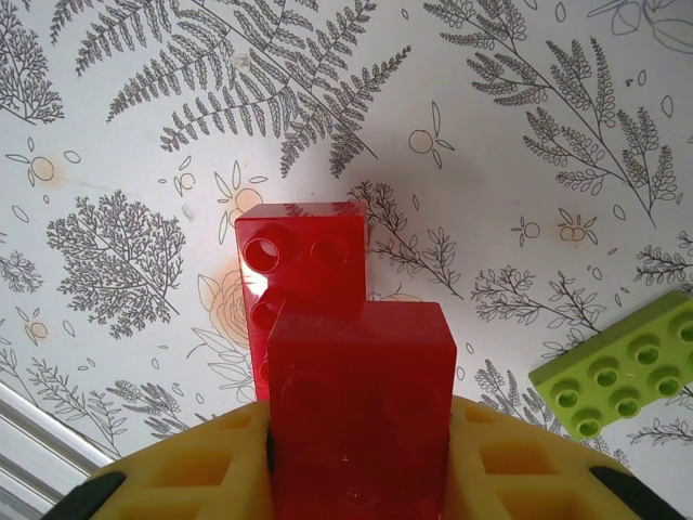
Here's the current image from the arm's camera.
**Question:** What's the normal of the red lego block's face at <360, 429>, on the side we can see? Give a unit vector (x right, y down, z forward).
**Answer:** x=-0.04, y=0.20, z=-0.98

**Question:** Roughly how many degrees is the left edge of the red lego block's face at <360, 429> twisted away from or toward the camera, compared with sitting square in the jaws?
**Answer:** Away by 2°

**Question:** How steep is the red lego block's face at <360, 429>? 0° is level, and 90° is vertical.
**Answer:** 7°

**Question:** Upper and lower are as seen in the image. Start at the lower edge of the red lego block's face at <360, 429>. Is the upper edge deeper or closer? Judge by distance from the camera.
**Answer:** Closer

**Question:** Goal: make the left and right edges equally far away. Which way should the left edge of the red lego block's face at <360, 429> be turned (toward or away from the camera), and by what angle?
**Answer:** Turn it toward the camera by 1°

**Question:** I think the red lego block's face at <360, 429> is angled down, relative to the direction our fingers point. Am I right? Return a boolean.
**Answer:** False

